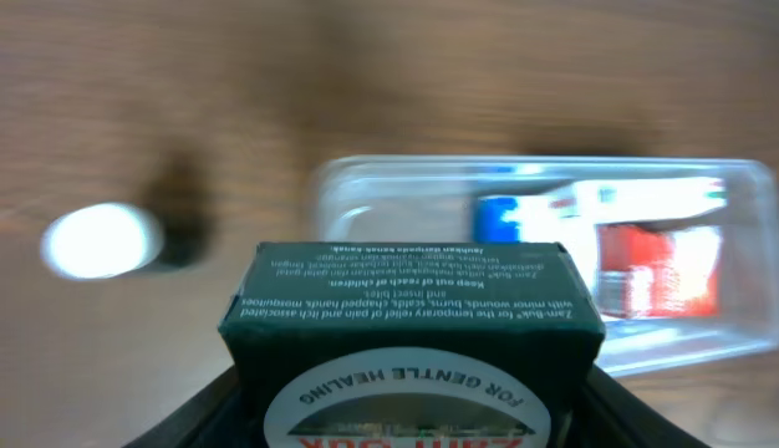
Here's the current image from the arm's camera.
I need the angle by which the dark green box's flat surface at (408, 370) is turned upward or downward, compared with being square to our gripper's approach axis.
2° downward
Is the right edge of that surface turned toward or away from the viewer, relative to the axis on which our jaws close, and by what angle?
0°
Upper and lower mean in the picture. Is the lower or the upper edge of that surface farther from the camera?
the lower edge
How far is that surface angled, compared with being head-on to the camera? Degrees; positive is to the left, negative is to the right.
0
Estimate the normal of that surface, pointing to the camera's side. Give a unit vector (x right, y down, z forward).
[-0.04, 0.47, -0.88]
